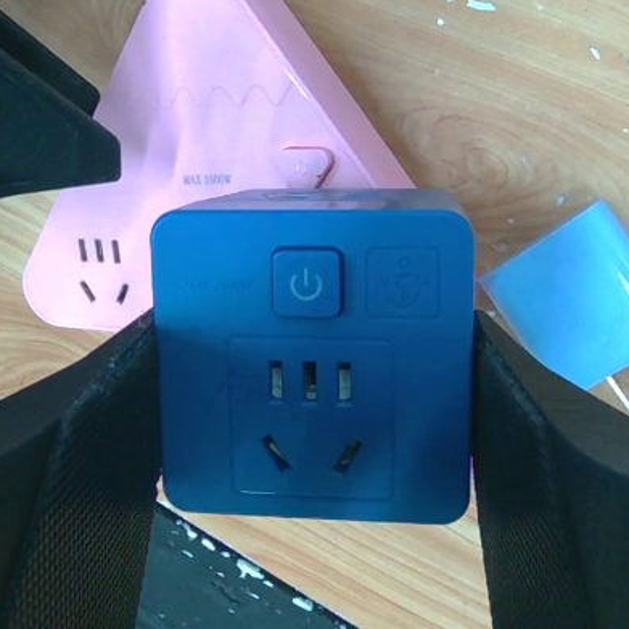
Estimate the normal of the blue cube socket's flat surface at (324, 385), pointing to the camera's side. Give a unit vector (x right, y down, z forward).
[-0.13, 0.19, -0.97]
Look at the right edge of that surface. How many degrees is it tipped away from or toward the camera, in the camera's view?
toward by 7°
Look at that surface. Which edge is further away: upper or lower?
lower
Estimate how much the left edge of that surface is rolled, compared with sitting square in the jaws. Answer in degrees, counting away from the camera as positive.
5
